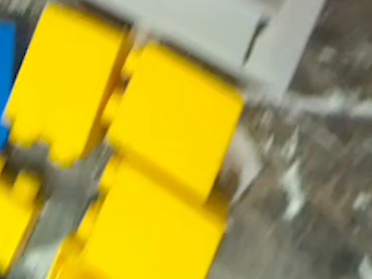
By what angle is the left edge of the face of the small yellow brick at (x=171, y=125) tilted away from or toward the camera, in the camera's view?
away from the camera by 7°

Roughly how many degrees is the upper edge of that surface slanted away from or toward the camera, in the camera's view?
toward the camera by 6°

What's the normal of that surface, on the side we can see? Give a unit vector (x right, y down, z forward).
x=-0.10, y=0.13, z=-0.99

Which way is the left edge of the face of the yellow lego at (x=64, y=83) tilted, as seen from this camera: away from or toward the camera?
away from the camera

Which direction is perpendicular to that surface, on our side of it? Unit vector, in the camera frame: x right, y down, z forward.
x=-0.11, y=0.12, z=-0.99

